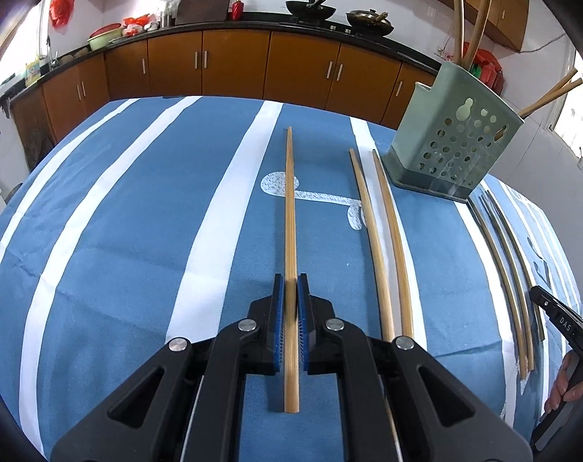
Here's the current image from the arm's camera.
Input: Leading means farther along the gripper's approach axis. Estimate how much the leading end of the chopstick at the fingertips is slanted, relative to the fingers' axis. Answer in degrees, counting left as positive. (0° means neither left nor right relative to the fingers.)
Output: 0
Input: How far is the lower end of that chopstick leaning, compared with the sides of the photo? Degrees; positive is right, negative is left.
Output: 0
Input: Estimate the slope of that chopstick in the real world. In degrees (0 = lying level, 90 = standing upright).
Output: 0 degrees
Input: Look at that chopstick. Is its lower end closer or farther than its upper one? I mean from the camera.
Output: Closer
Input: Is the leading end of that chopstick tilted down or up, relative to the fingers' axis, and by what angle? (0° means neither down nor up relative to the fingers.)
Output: Up by 36 degrees
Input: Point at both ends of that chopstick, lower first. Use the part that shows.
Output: (x=291, y=413) and (x=289, y=127)
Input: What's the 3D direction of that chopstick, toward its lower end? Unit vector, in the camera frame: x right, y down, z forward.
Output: x=0.01, y=0.80, z=-0.60
